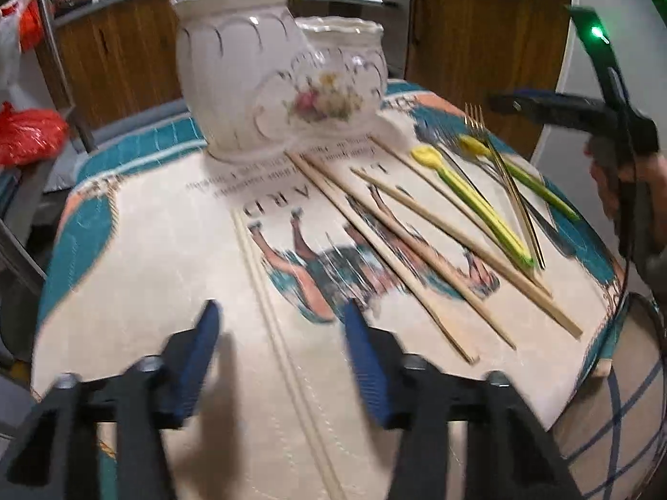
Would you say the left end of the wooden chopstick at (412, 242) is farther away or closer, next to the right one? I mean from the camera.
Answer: farther away
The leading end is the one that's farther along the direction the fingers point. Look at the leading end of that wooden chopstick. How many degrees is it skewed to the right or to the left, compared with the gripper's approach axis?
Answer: 35° left
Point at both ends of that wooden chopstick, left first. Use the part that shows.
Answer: (293, 148) and (518, 346)
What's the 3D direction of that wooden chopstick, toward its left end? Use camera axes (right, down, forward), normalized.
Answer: [-0.62, -0.63, 0.46]
